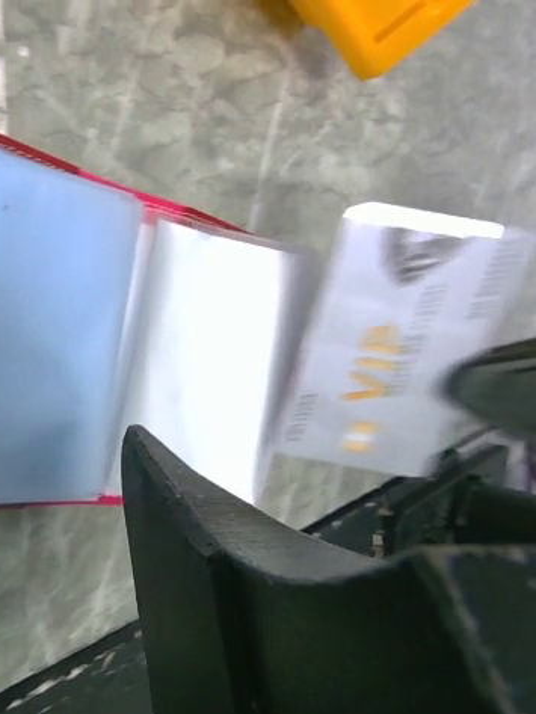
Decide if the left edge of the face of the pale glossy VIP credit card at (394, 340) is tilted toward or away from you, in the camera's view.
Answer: Toward.
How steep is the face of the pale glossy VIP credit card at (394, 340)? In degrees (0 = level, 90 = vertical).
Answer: 45 degrees.
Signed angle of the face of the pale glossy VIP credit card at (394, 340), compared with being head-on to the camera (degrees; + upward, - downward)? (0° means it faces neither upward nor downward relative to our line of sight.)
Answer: -17
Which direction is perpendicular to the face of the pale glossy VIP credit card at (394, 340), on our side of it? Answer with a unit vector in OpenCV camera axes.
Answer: (0.21, 0.30, -0.93)
